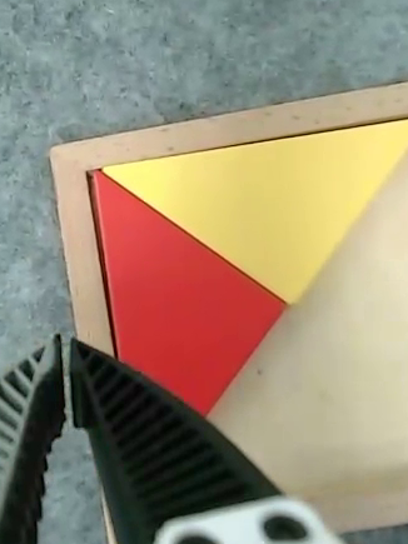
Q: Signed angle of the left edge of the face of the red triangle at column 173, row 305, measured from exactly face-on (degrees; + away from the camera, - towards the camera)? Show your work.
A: Normal (right, down, forward): x=0.08, y=-0.16, z=-0.98
Result: -2
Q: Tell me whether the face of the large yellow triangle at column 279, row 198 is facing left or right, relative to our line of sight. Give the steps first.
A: Normal (right, down, forward): x=0.09, y=-0.17, z=-0.98
Result: Right
